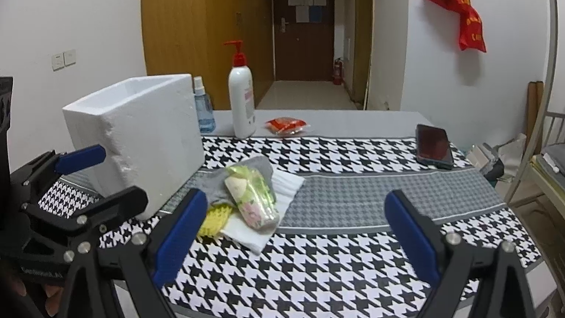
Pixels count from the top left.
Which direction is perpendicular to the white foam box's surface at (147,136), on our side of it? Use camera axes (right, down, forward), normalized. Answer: [0.96, 0.12, -0.27]
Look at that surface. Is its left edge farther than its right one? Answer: Nope.
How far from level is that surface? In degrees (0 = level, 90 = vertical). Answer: 90°.
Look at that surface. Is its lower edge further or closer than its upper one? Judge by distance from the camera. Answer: Further.
